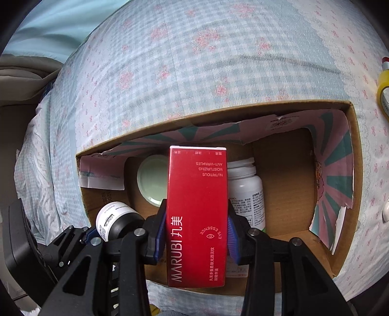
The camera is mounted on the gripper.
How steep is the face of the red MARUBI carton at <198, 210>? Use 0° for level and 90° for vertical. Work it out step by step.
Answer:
Normal (right, down, forward): x=0.03, y=-0.28, z=-0.96
Up: x=-0.35, y=0.06, z=-0.93
Result: 30 degrees
